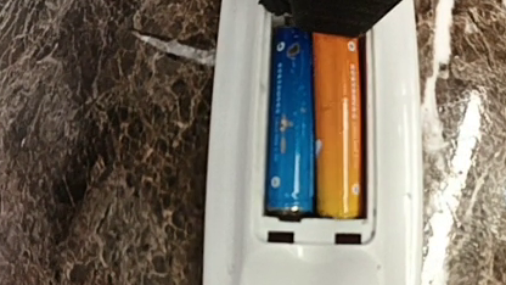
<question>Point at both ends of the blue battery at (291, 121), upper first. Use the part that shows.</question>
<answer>(291, 27) and (292, 216)</answer>
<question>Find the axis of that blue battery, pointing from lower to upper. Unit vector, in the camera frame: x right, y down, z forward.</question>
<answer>[0.01, -0.98, 0.20]</answer>
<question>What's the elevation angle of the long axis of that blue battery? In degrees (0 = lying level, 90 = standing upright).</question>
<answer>0 degrees.</answer>
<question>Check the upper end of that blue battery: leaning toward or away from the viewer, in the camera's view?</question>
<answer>Away.</answer>
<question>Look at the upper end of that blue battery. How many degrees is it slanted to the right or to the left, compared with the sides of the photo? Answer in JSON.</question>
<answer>{"direction": "none", "degrees": 0}</answer>
